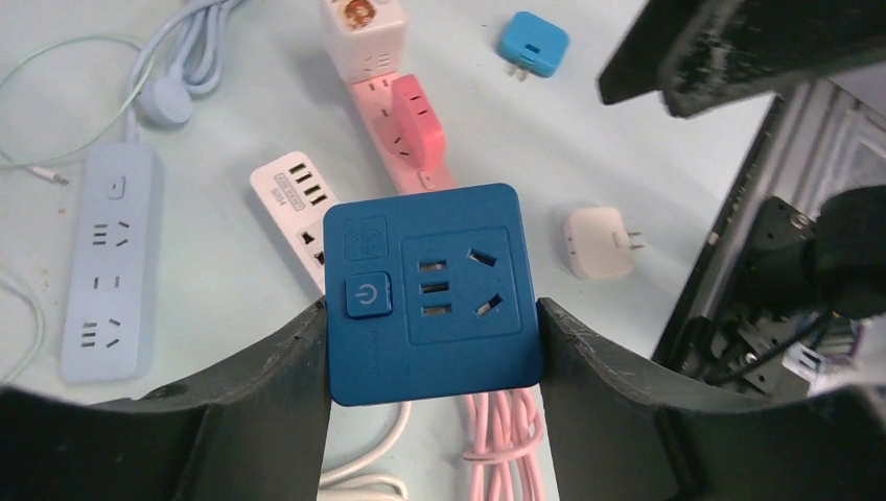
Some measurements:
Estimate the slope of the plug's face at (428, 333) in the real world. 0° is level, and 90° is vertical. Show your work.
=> Normal (right, down, forward): [-0.07, -0.28, -0.96]
Up: [0.18, -0.30, -0.94]
Result: 15°
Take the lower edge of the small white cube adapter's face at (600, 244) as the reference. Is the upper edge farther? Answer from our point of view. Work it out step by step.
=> Normal (right, down, forward): [0.18, -0.29, -0.94]
Result: yes
